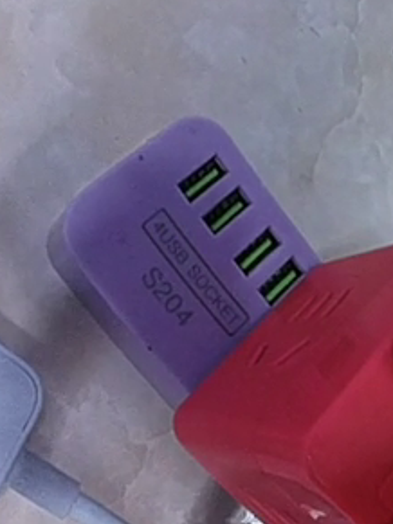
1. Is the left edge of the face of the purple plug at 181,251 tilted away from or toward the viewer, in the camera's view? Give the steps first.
Normal (right, down, forward): x=0.30, y=-0.11, z=-0.95
Result: toward the viewer
